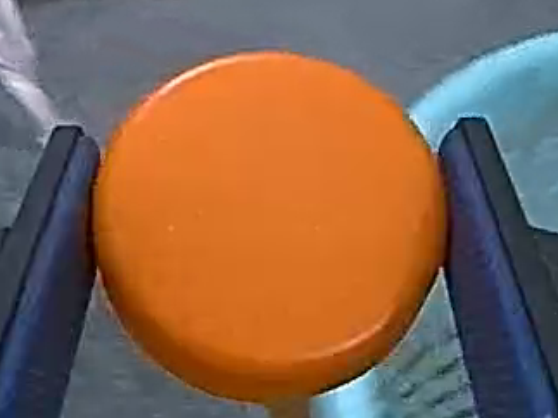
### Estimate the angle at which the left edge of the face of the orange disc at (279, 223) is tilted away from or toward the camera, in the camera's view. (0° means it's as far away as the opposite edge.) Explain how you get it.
Normal (right, down, forward): [0.07, -0.32, -0.95]
Result: 4 degrees toward the camera.

